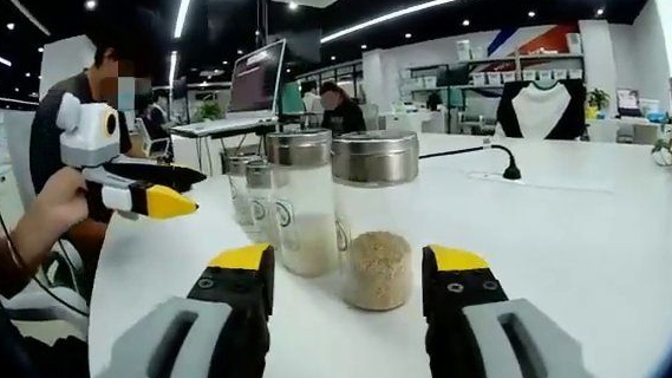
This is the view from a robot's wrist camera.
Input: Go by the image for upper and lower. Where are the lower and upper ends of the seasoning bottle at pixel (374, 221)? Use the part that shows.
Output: (374, 310) and (372, 131)
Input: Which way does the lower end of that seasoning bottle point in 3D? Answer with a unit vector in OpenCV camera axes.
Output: x=0.06, y=0.95, z=0.32
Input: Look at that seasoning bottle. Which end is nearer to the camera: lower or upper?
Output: upper
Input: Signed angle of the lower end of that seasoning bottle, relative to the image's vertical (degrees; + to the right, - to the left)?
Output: 1
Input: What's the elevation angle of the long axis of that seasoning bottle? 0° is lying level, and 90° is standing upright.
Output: 90 deg
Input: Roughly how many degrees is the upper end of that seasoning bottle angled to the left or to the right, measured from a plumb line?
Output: 0 deg
